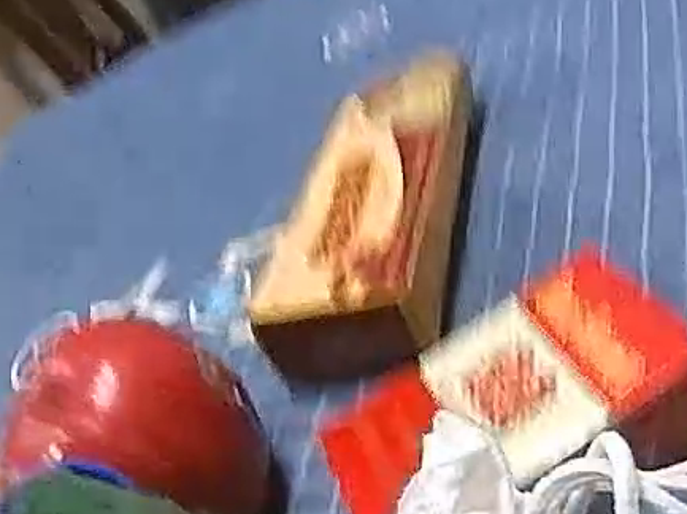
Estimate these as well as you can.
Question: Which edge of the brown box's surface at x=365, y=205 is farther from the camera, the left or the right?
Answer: The left edge.

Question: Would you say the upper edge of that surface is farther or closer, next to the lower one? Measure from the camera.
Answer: Farther.

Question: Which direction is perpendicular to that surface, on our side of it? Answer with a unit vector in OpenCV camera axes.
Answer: [-0.39, -0.77, -0.51]

